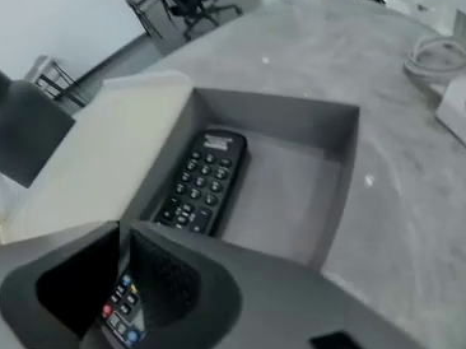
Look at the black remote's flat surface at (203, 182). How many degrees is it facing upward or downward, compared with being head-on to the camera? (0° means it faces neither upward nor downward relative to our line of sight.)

21° up

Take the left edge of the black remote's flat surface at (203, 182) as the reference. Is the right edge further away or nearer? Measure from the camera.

Nearer

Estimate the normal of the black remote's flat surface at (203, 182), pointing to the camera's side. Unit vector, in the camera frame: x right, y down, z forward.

(-0.07, -0.38, -0.92)

